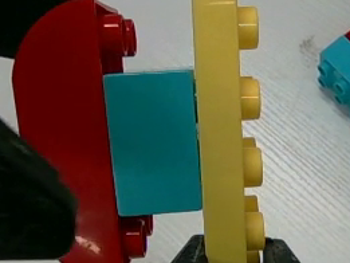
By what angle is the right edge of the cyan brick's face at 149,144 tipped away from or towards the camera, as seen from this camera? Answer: towards by 7°
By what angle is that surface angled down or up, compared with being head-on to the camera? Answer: down by 9°
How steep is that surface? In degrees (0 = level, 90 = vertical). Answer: 32°
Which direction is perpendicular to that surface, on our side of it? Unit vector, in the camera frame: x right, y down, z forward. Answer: (-0.07, 0.13, -0.99)
